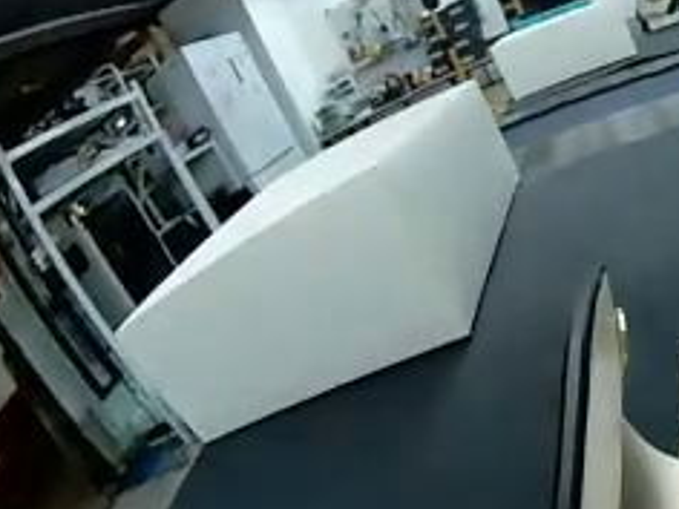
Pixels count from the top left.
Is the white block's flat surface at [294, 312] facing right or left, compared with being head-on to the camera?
left
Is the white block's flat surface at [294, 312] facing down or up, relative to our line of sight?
down
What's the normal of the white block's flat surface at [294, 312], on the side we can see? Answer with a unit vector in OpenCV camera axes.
x=-0.33, y=0.40, z=-0.86
